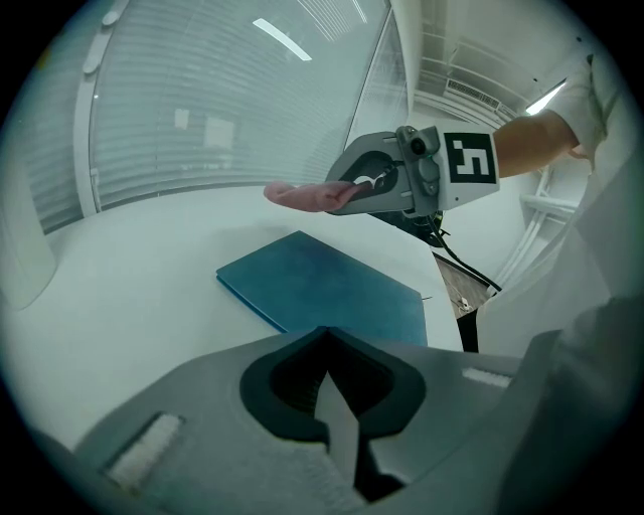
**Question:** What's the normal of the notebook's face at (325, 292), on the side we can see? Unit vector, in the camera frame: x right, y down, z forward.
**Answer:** [0.28, -0.80, -0.53]

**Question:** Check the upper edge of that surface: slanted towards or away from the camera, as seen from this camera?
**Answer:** away

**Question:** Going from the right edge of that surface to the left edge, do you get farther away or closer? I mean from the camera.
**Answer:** closer

